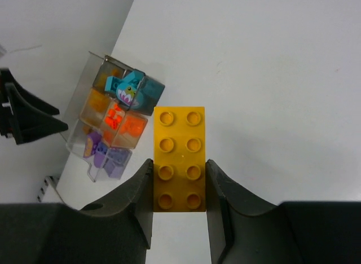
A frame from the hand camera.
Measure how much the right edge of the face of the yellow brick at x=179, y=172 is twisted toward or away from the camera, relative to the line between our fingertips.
2° away from the camera
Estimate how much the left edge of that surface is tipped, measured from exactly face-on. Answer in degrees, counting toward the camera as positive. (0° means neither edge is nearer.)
1
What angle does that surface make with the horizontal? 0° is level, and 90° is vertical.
38°
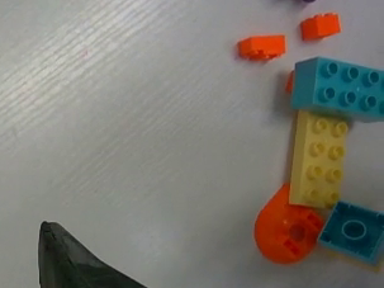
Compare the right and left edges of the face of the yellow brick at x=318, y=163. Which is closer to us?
the left edge
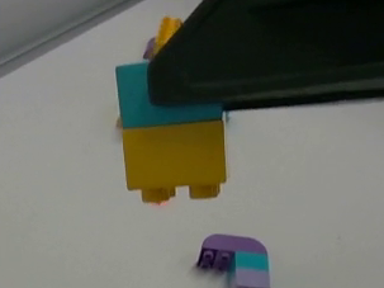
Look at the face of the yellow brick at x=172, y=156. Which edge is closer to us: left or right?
the right edge
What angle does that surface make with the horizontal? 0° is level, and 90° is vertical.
51°
